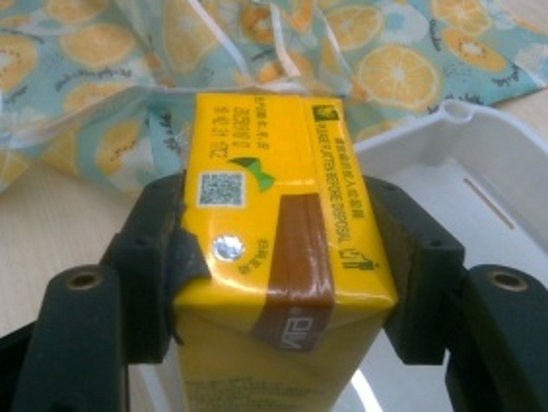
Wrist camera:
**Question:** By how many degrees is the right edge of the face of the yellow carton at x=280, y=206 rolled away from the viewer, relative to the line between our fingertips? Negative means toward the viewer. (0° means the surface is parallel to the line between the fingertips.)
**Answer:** 4

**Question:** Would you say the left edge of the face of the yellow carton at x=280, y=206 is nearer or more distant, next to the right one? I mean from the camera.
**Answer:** nearer

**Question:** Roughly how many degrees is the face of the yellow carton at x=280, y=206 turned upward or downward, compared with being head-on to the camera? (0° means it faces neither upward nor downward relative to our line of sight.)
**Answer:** 39° up

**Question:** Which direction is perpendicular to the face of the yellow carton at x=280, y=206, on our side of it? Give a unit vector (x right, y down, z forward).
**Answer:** (0.16, -0.62, -0.77)

